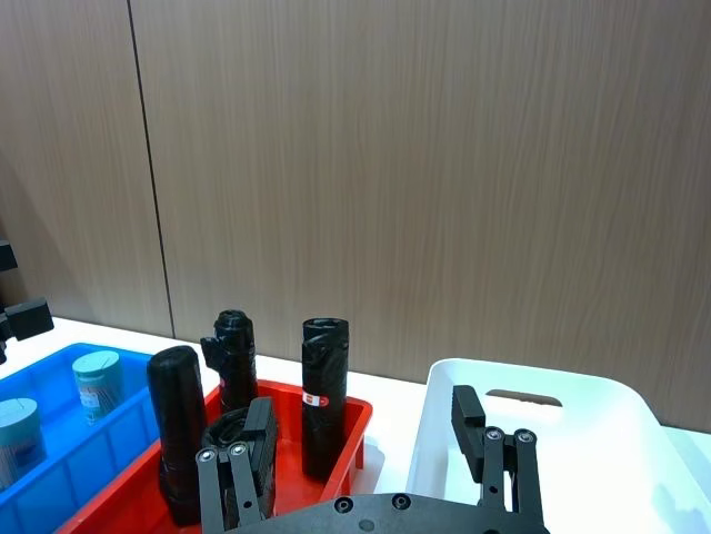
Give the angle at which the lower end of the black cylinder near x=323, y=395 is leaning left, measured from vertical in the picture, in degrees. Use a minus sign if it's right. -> 2
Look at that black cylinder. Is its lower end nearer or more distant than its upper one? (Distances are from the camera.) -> more distant
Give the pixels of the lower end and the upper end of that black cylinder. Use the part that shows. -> x=320, y=480 and x=326, y=318
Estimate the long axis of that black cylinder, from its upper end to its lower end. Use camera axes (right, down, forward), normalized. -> [-0.05, 0.98, 0.18]
